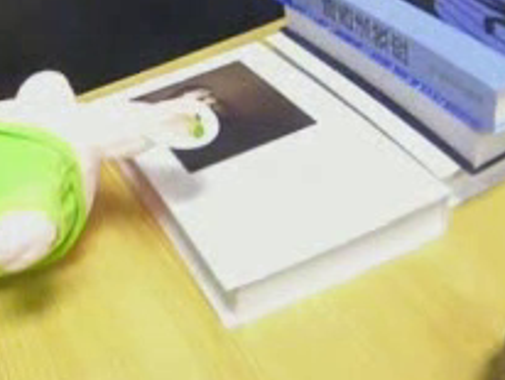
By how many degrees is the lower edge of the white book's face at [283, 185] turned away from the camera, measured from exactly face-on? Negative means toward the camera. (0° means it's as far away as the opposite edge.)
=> -51
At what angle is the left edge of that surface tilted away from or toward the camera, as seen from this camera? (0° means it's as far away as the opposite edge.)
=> 5 degrees away
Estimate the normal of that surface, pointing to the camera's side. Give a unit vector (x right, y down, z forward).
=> x=-0.08, y=-0.77, z=-0.63
